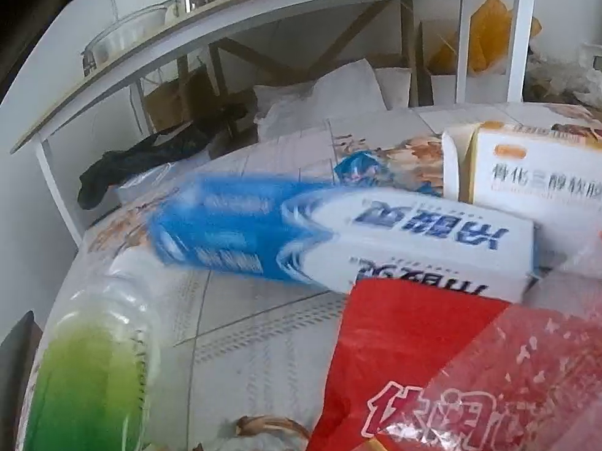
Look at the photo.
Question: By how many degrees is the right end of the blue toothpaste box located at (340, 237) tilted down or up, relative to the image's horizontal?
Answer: Down by 1 deg

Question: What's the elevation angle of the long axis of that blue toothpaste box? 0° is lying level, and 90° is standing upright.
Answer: 1 deg

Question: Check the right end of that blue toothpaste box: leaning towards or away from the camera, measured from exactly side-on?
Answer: Towards

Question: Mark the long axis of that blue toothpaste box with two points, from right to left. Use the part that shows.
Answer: (536, 254) and (147, 247)

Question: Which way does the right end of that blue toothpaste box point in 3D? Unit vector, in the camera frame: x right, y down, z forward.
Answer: (0.86, 0.02, -0.51)

